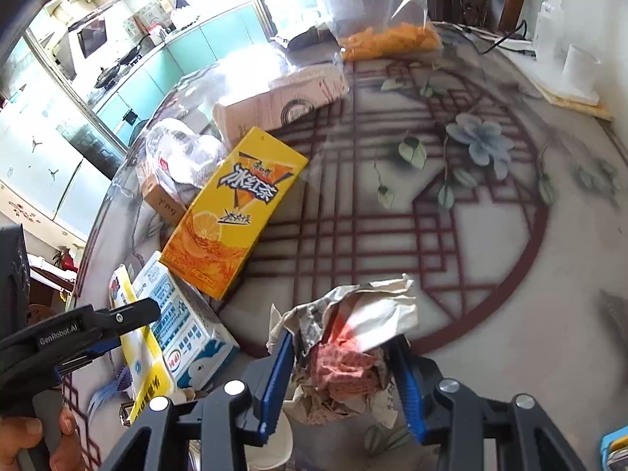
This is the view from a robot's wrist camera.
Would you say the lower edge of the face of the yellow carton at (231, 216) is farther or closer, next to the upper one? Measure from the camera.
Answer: Closer
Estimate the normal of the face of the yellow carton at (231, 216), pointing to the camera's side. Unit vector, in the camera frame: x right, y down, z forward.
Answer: (0.35, -0.14, -0.93)
